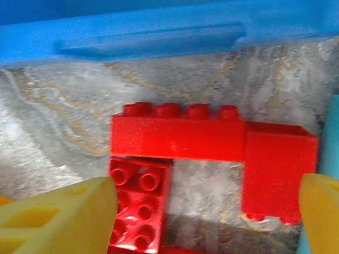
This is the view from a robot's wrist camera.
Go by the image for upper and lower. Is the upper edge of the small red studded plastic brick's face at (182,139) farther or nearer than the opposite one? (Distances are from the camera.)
Nearer
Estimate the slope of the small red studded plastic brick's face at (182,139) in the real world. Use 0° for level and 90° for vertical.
1 degree
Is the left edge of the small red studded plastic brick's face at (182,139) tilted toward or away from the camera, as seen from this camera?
Away
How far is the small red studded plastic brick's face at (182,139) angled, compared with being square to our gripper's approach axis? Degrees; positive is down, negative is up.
-24
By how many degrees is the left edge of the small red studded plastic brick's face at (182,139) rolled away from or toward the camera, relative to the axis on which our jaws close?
Away by 5 degrees
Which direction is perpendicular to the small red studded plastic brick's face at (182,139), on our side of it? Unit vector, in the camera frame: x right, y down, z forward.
[-0.21, 0.17, -0.96]
